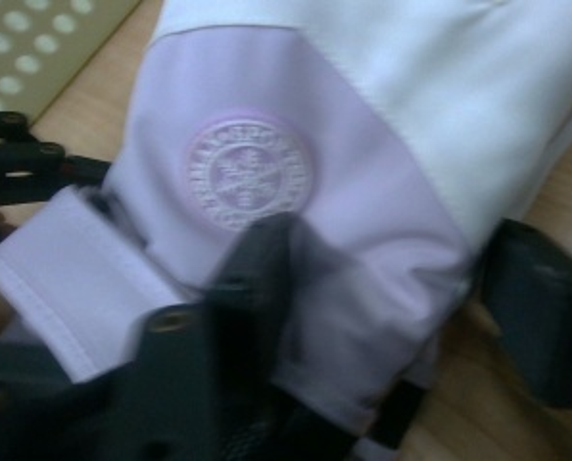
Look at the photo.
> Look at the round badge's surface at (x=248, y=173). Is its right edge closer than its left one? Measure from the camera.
Yes.
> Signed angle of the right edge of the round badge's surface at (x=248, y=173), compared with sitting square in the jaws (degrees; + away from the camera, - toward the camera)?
-8
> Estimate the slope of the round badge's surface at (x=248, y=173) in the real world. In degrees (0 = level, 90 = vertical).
38 deg.
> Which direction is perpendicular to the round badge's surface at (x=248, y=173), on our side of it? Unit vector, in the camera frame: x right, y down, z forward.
x=-0.26, y=0.22, z=-0.94
